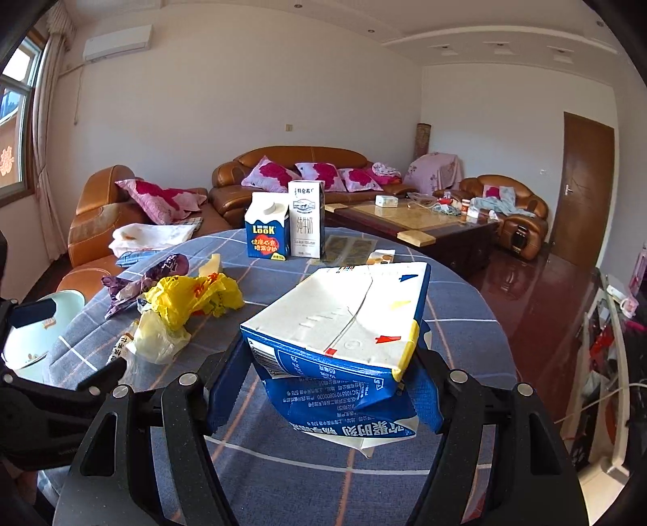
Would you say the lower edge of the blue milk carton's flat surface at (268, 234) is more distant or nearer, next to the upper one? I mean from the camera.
more distant

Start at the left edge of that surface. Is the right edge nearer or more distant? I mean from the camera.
nearer

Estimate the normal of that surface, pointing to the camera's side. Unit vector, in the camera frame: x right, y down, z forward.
[-0.15, 0.40, -0.91]

